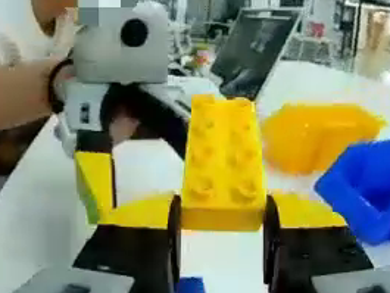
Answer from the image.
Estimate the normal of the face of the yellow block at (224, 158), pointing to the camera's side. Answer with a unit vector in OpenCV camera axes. [-0.01, -0.72, -0.69]
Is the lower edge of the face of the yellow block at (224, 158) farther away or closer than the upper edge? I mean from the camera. closer
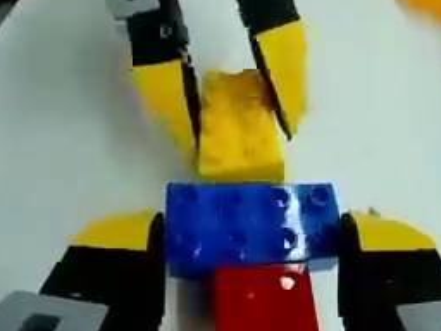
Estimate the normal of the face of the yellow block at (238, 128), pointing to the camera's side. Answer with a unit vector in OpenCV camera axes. [-0.12, -0.50, -0.86]
